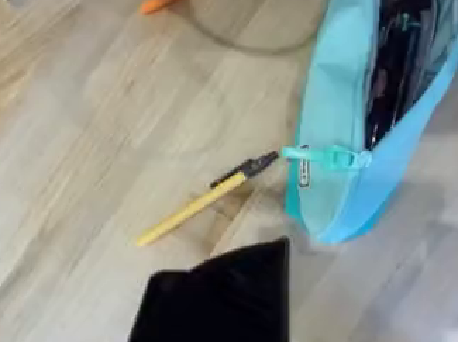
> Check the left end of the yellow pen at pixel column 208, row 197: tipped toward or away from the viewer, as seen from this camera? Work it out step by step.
Ends: left column 137, row 246; right column 276, row 150
Axis, right to left (right, down, forward): x=-0.82, y=0.57, z=0.09
Result: away
